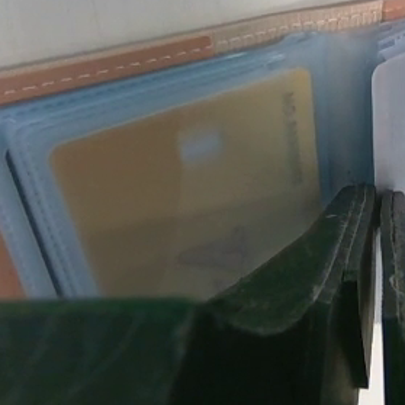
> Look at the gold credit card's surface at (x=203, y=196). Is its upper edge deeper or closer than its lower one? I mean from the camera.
closer
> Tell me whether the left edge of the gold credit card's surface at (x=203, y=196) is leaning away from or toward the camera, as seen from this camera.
toward the camera
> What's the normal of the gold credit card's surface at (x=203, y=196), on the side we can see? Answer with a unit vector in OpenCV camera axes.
(0.33, 0.52, -0.79)
